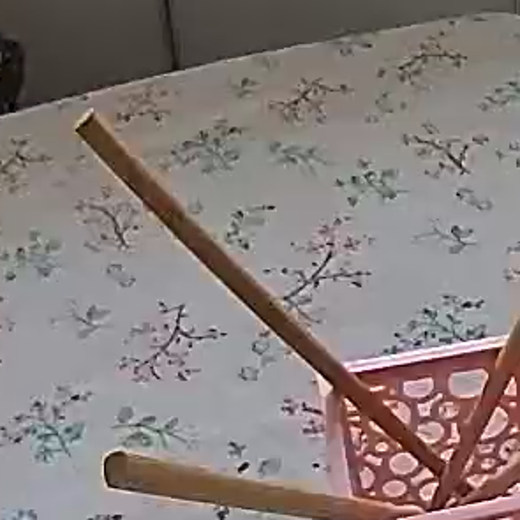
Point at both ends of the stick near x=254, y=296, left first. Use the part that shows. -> x=80, y=116 and x=440, y=467
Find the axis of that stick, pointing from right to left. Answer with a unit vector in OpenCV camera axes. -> (-0.67, -0.64, -0.38)
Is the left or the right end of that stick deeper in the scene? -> Right.
